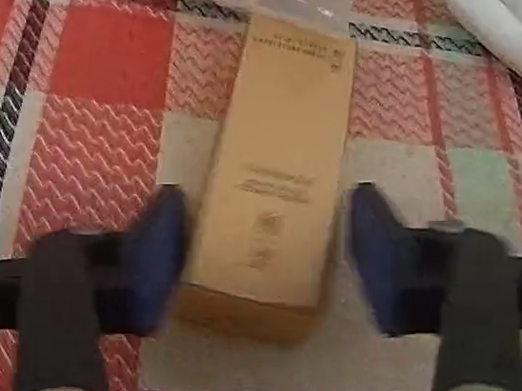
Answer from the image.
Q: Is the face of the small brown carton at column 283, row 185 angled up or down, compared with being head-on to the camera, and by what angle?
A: up by 31°
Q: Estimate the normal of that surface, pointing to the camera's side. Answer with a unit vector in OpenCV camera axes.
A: x=0.15, y=-0.50, z=-0.85
